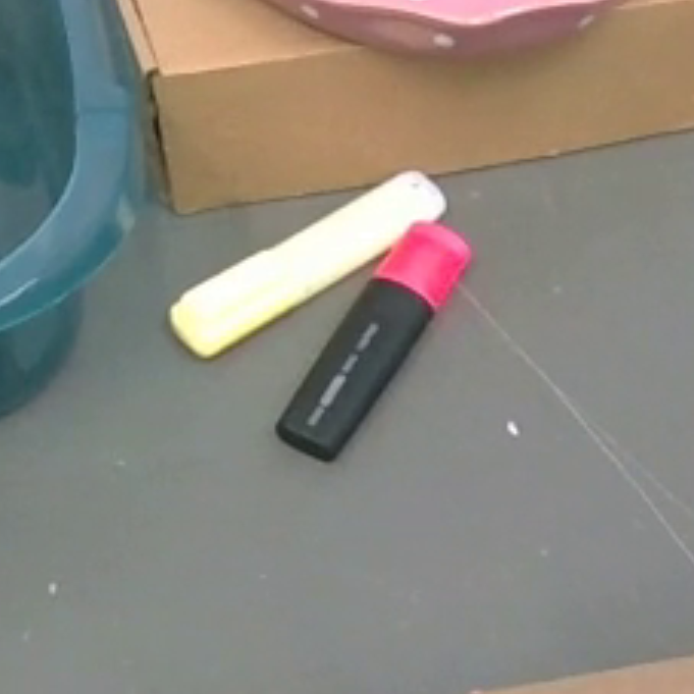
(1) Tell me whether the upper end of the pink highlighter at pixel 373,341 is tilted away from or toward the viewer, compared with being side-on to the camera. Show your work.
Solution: Ends: upper 450,228; lower 297,451
Axis, lower to upper (right, down, forward): (0.50, -0.70, 0.50)
Result: away
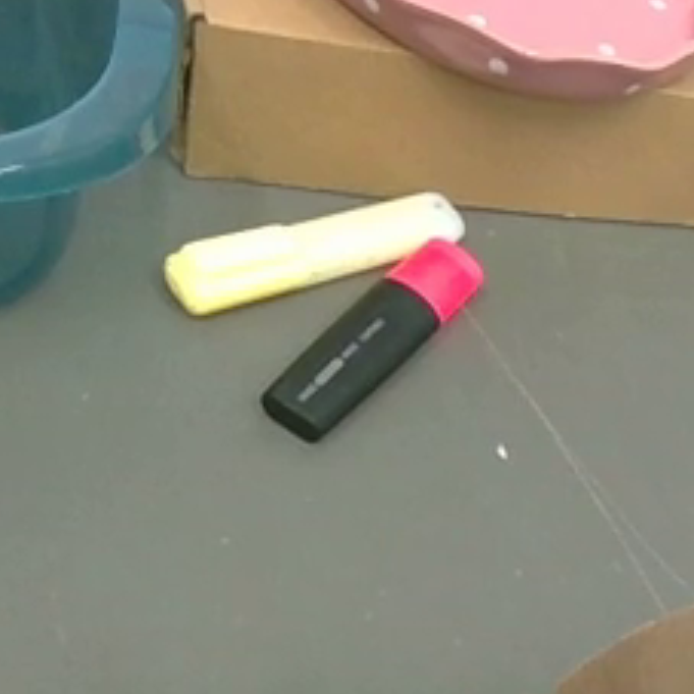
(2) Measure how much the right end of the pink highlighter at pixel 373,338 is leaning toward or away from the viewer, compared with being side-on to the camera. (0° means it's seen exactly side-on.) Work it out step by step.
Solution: Ends: right 468,251; left 279,424
Axis, left to right (right, down, forward): (0.60, -0.54, 0.59)
Result: away by 38°
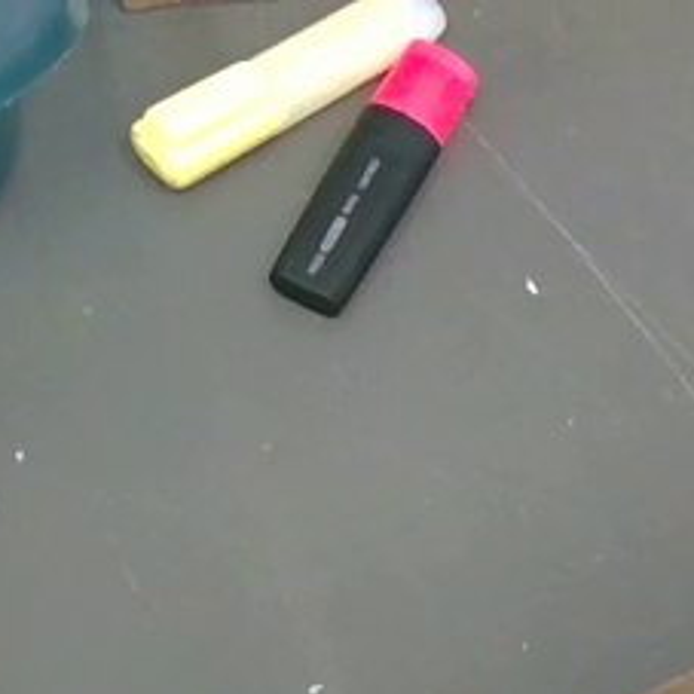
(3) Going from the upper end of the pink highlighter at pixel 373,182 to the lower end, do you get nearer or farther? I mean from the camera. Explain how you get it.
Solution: Ends: lower 298,305; upper 452,52
Axis, upper to lower (right, down, forward): (-0.46, 0.76, -0.45)
Result: nearer
